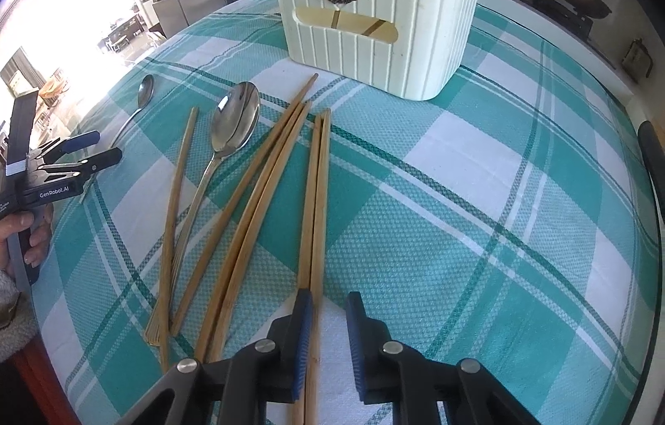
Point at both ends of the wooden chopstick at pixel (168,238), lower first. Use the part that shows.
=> (167,372) and (198,107)
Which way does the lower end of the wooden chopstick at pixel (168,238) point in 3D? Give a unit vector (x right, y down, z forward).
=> x=0.14, y=0.88, z=-0.46
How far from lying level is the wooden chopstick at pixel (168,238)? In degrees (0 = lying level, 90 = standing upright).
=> 1 deg.
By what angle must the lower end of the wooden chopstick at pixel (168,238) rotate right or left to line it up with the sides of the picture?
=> Turn it 7 deg right.
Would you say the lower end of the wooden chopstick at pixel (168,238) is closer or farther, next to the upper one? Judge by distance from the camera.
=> Closer.
